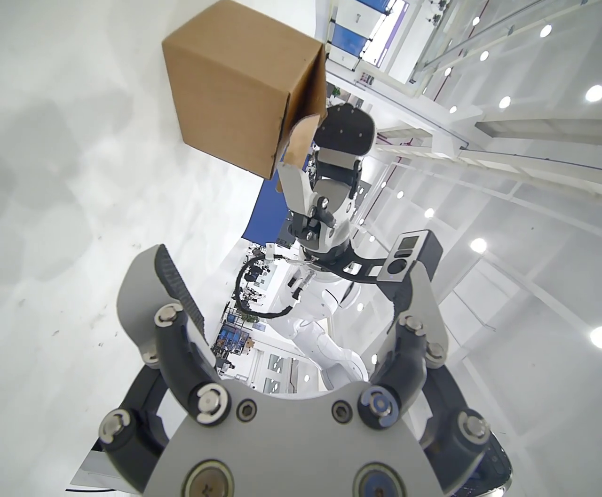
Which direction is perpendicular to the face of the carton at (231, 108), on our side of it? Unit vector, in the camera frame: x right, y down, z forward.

x=-0.30, y=0.83, z=-0.47

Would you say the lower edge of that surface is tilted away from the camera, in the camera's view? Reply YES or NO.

YES

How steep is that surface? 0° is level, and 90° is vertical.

89 degrees

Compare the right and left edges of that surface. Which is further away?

the left edge

